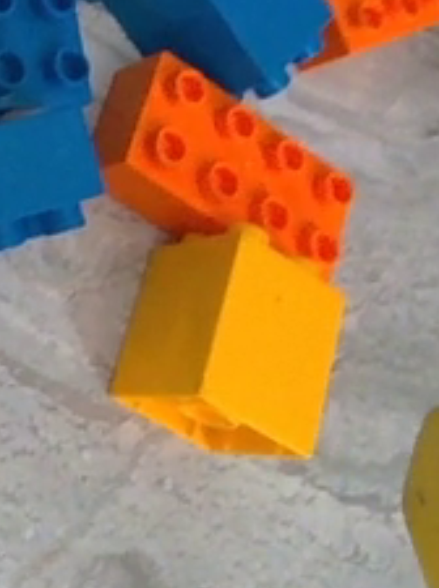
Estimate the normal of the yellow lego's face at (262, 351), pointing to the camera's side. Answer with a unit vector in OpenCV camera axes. [0.65, -0.09, -0.75]
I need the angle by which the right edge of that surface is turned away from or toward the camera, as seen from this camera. Away by 43°
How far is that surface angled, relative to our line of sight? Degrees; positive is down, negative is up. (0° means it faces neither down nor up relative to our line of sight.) -4
